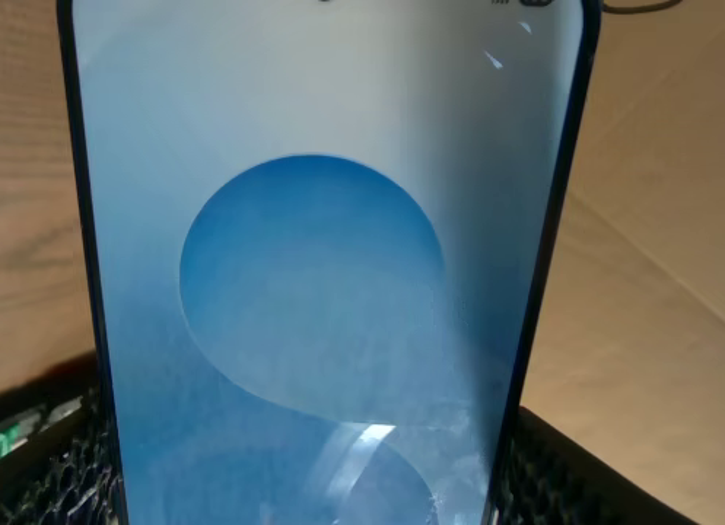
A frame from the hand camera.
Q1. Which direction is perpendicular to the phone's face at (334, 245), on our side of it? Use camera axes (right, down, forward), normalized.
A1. (0.10, 0.32, -0.94)

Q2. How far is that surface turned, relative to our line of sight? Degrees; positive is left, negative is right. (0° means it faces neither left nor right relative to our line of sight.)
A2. -3

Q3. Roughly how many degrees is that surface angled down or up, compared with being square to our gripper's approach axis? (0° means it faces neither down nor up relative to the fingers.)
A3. 7 deg up

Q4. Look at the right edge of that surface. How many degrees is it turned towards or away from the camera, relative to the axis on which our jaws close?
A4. 0 deg

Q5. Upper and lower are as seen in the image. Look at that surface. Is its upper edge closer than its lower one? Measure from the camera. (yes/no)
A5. yes

